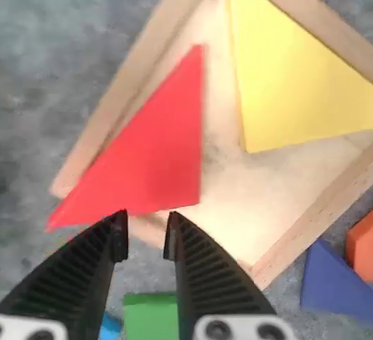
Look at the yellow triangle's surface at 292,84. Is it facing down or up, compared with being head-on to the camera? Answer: Down
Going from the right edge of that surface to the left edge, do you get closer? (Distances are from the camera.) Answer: Yes
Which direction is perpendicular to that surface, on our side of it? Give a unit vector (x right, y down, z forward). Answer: (0.10, 0.40, -0.91)
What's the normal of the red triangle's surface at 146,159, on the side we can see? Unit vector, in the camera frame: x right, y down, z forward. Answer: (0.13, 0.43, -0.89)
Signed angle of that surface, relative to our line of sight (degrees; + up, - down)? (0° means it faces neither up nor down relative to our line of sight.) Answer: -24
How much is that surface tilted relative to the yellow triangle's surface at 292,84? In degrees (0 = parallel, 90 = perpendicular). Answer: 3 degrees
